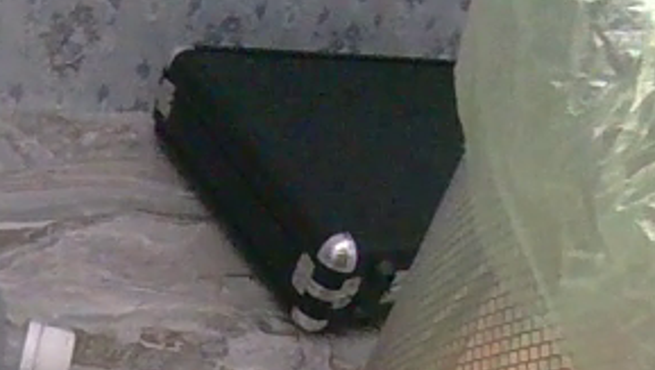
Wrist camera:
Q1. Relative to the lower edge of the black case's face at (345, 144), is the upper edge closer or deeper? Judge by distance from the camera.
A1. Deeper

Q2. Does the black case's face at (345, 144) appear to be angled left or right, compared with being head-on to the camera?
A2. Right

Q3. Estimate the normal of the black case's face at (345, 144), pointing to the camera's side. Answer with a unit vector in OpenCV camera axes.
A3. [0.36, -0.80, -0.48]

